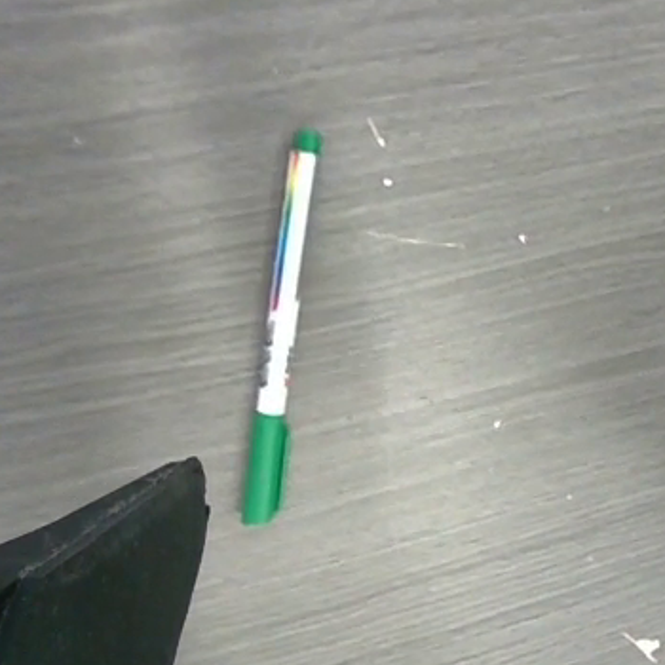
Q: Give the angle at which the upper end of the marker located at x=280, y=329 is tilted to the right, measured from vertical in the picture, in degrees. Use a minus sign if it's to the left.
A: 7
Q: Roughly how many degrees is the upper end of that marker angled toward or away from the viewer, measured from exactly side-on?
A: 6° toward
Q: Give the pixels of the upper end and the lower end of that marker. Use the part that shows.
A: x=304, y=128 and x=258, y=526
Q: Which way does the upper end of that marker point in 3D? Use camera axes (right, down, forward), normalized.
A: [0.12, -0.99, -0.09]
